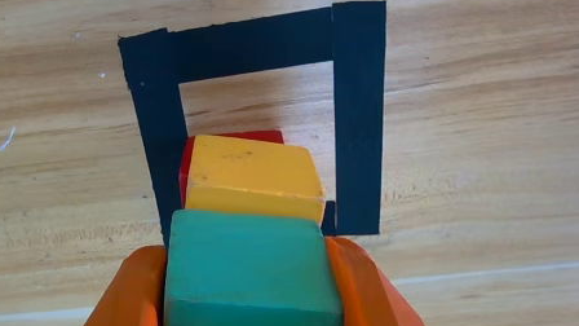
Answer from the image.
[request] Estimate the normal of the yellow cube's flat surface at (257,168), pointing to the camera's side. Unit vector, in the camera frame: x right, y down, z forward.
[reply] x=0.20, y=-0.88, z=-0.44
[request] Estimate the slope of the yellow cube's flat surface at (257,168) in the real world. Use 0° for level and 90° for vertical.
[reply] 86 degrees.
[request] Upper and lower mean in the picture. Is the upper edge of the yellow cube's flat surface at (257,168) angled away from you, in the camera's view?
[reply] Yes.
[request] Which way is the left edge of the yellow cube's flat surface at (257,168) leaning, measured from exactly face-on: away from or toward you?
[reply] Toward me.
